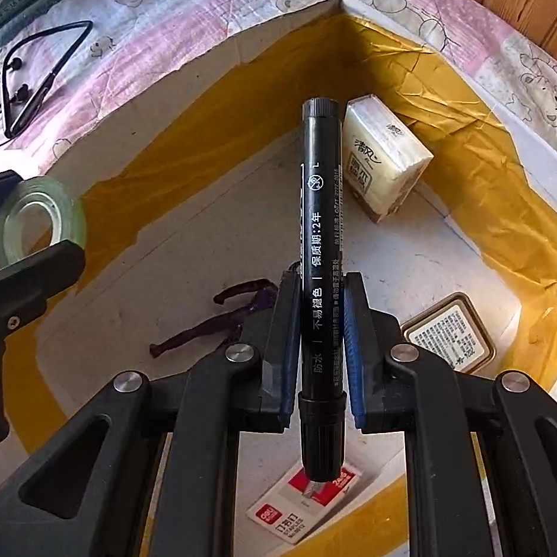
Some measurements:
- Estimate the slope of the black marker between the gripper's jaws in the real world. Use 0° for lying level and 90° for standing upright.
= 12 degrees.
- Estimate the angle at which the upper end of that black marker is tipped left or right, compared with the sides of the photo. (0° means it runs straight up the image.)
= 0 degrees.
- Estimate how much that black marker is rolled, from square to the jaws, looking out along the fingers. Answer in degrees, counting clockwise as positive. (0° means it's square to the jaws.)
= 0
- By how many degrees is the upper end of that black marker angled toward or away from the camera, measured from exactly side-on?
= 4 degrees toward.
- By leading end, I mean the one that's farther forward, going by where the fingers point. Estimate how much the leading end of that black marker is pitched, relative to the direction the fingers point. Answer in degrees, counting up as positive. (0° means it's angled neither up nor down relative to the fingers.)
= 62
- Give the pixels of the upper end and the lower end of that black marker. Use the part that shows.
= (321, 98) and (321, 481)
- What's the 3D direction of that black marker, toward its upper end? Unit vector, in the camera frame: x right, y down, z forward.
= x=0.01, y=-1.00, z=-0.02
